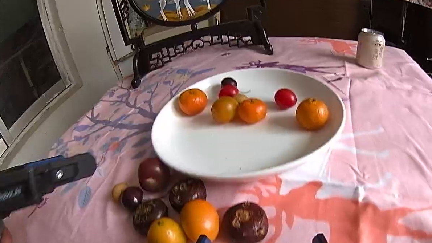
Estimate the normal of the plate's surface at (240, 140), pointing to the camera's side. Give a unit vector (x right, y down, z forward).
x=-0.22, y=-0.81, z=-0.54

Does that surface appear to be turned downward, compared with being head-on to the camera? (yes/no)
No

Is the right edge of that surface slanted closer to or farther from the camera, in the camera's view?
Closer to the camera

